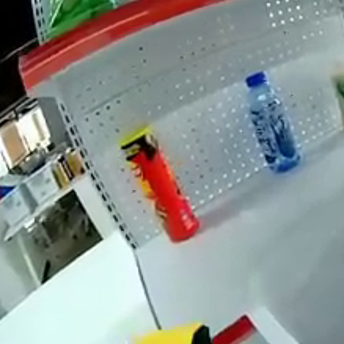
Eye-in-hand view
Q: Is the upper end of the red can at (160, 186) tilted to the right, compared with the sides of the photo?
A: No
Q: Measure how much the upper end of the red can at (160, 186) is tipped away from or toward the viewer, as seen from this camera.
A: 18 degrees toward the viewer
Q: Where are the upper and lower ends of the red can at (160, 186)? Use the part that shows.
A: (135, 133) and (189, 237)
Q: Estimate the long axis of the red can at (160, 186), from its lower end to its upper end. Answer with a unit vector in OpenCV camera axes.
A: [-0.45, -0.85, -0.28]
